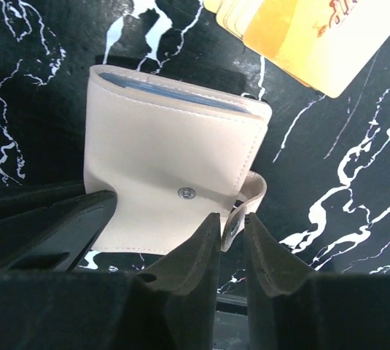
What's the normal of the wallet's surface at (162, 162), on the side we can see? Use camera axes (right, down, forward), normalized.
[0.01, 0.62, -0.78]

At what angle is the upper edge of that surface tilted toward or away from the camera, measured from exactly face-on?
toward by 37 degrees

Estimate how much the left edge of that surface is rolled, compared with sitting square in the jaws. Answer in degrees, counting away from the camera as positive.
-5

